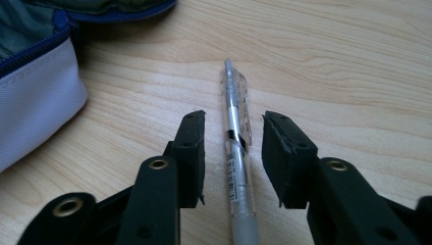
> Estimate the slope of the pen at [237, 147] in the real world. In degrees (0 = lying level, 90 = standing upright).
2 deg.
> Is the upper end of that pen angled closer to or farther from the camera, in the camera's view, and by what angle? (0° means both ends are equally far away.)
27 deg farther.
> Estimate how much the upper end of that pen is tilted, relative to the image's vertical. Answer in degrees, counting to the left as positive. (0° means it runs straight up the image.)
4
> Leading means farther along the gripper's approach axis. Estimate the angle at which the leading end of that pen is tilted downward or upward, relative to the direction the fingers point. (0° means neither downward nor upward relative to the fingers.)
43 deg up.
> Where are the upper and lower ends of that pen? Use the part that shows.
[232, 59] and [243, 244]
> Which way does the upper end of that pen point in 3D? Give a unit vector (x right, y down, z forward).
[-0.01, -0.87, 0.49]
